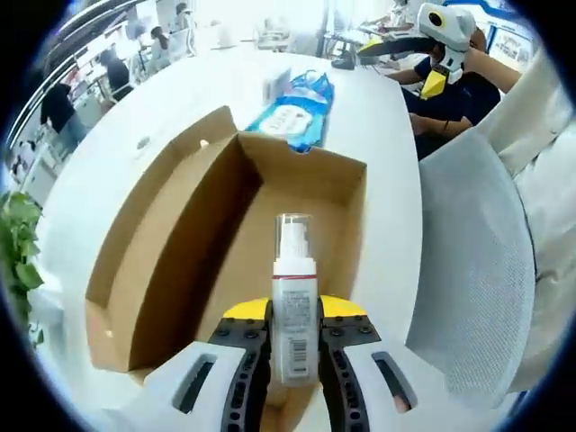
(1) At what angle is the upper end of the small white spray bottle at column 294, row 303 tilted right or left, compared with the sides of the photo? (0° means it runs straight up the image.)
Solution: 0 degrees
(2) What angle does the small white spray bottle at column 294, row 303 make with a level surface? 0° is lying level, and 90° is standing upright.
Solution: 3 degrees
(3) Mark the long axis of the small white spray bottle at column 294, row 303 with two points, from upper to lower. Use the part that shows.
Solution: column 294, row 213 and column 293, row 390
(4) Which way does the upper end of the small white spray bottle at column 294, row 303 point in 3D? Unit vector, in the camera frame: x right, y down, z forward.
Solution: (0.02, -0.92, 0.40)
